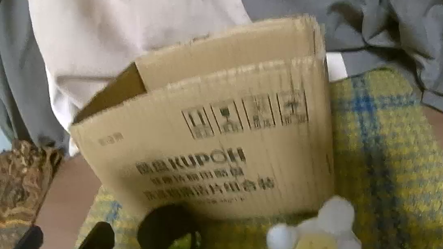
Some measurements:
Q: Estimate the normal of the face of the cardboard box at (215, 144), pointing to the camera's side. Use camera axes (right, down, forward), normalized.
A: [-0.22, 0.59, -0.78]
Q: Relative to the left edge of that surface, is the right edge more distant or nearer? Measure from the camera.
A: nearer
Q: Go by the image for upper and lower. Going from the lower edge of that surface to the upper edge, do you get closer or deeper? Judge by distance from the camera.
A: closer
